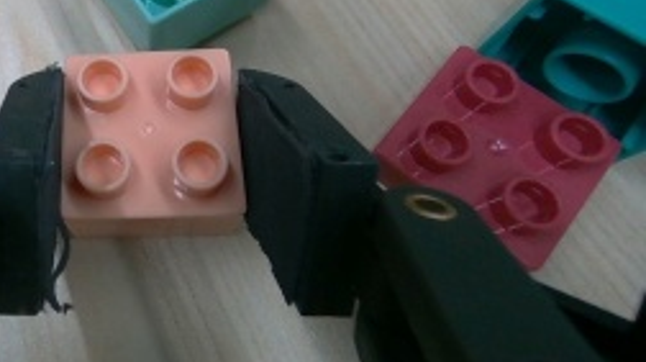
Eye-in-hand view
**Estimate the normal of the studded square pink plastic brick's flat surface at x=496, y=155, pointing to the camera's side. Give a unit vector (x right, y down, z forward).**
[0.26, -0.24, -0.93]

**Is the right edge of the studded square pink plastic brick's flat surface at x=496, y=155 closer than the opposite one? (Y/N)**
N

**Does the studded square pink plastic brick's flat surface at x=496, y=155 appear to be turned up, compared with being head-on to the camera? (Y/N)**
Y

